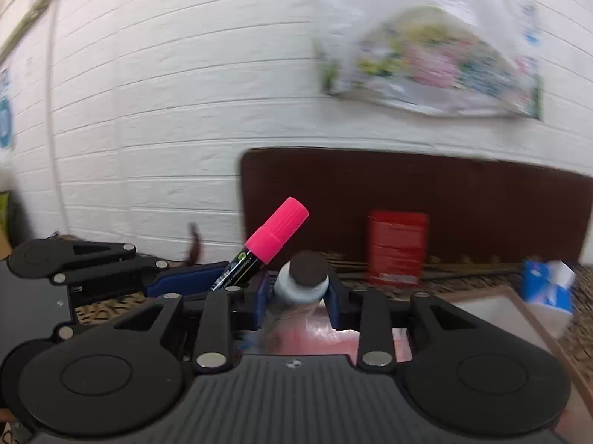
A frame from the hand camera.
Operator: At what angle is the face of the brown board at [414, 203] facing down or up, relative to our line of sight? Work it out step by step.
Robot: Normal (right, down, forward): (-0.18, 0.35, -0.92)
Result: 17 degrees down
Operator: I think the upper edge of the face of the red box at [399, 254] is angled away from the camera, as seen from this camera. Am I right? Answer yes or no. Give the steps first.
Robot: Normal (right, down, forward): (-0.31, 0.31, -0.90)
Result: no
